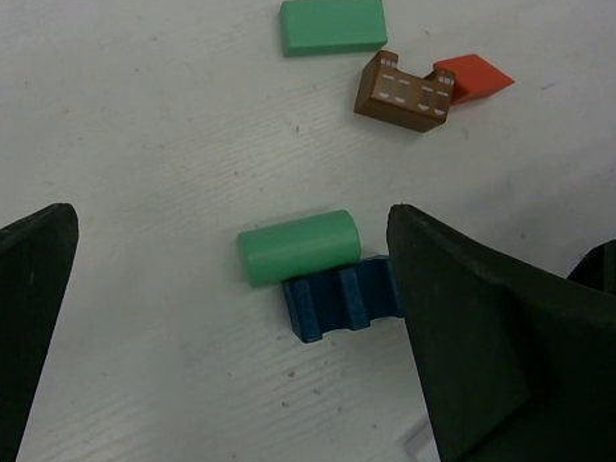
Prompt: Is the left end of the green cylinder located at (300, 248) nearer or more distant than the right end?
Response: Nearer

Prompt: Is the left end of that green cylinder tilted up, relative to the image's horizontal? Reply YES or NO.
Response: NO

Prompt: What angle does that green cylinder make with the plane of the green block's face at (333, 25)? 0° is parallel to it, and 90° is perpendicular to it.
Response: 0°

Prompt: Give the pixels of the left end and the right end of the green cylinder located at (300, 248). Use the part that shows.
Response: (242, 261) and (358, 234)

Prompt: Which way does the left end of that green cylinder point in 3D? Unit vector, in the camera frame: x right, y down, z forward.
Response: x=-0.96, y=0.22, z=-0.19

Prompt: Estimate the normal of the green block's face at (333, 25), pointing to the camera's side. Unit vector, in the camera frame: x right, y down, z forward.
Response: x=0.20, y=0.00, z=-0.98

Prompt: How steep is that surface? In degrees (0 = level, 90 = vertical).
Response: 2°

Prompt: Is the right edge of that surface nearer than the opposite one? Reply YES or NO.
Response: NO

